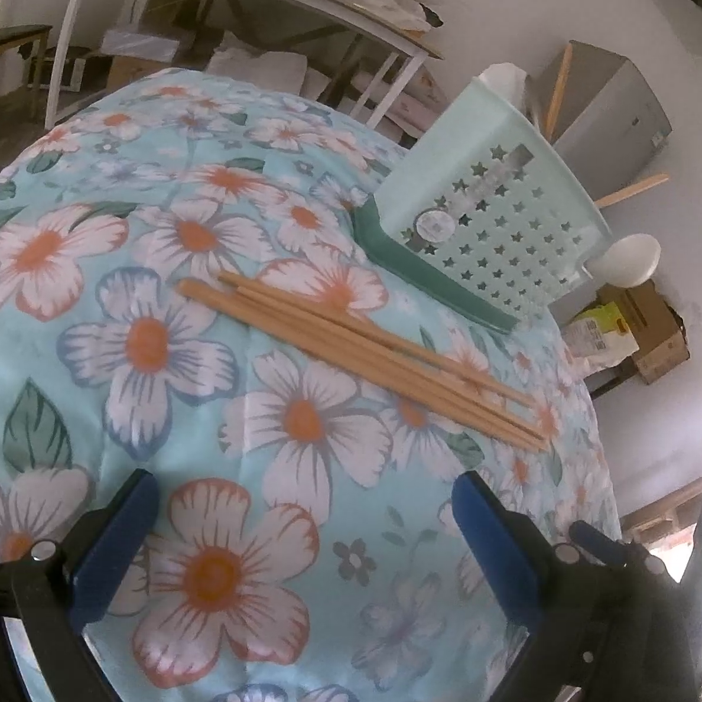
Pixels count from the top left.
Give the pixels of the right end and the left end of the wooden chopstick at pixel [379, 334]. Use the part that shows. [533, 405] and [219, 272]
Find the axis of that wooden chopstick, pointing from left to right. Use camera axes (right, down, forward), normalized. x=0.83, y=0.31, z=0.47
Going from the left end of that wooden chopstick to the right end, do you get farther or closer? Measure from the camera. Farther
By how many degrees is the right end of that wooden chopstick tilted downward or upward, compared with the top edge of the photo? Downward by 23°
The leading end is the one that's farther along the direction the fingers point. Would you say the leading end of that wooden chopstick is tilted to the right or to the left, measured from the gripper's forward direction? To the right
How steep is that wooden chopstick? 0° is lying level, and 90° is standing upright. 1°
